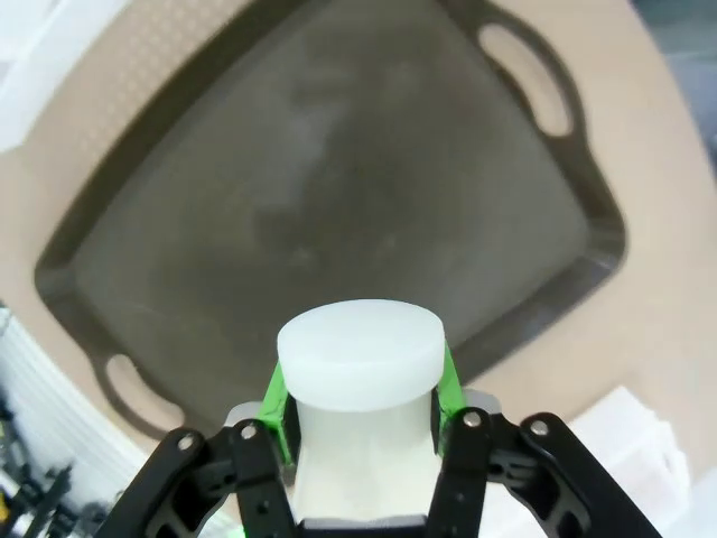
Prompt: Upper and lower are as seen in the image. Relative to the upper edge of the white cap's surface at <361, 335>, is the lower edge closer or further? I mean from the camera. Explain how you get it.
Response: Normal (right, down, forward): x=-0.08, y=-0.93, z=-0.35
Result: closer

